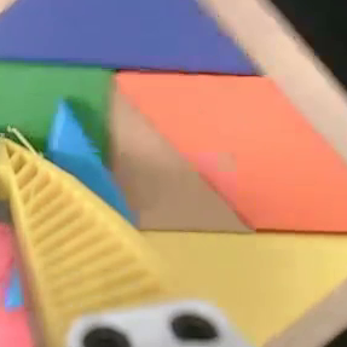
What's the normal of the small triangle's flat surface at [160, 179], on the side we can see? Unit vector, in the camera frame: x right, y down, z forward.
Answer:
[0.22, 0.28, -0.94]
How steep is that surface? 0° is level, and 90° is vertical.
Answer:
1 degree
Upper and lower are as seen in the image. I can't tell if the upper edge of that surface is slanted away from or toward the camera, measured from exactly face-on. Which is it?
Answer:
Toward the camera
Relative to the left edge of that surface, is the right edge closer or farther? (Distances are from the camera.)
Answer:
Farther
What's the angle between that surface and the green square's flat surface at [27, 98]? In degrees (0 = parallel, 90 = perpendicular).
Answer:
1 degree
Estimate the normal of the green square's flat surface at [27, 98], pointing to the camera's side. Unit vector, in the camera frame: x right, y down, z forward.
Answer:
[0.21, 0.27, -0.94]
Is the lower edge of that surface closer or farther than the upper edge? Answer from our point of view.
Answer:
Farther
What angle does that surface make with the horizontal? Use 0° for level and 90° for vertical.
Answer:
1 degree
